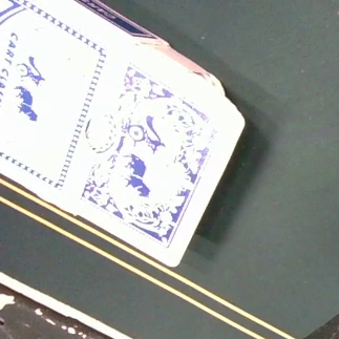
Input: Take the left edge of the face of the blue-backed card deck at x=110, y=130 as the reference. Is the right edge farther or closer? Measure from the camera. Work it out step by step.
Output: Normal (right, down, forward): [-0.53, 0.21, -0.82]
Result: closer
